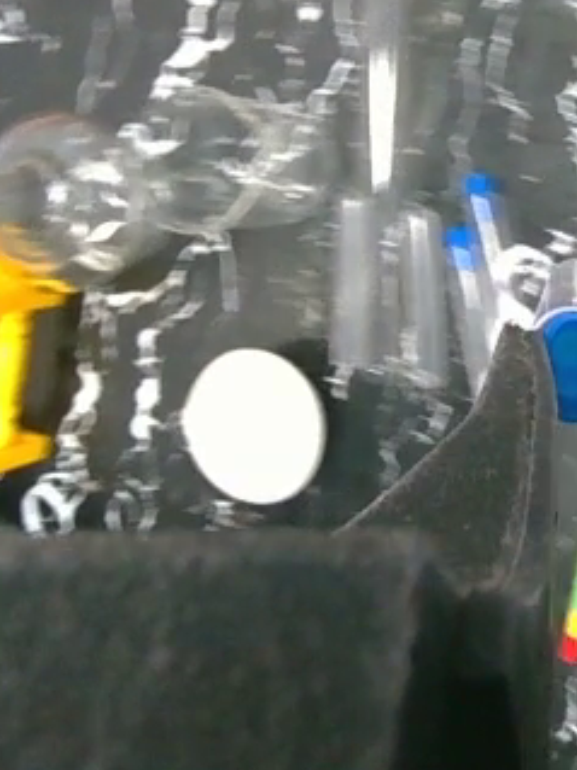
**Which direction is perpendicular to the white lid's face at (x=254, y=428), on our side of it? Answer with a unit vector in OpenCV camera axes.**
x=-0.53, y=0.12, z=-0.84

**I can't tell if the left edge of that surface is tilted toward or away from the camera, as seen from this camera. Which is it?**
away

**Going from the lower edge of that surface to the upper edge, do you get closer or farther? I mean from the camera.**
closer

